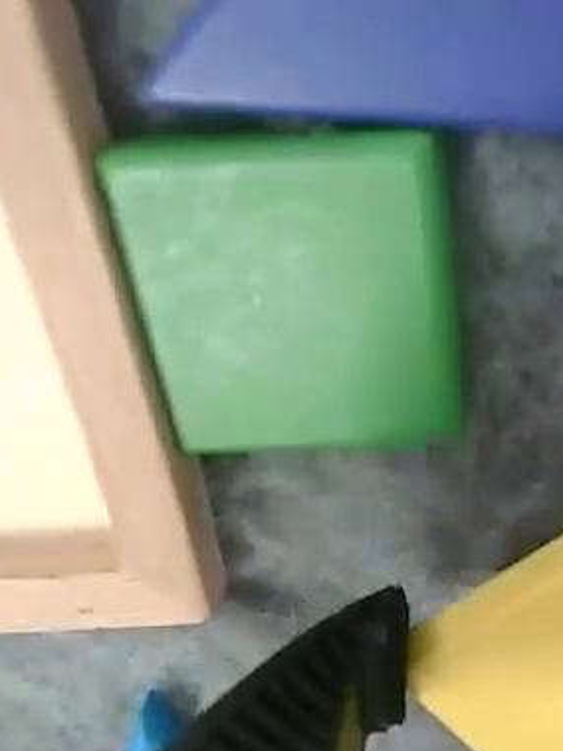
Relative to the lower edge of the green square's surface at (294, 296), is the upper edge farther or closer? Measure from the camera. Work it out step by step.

Normal (right, down, forward): [-0.26, 0.41, -0.87]
Result: closer

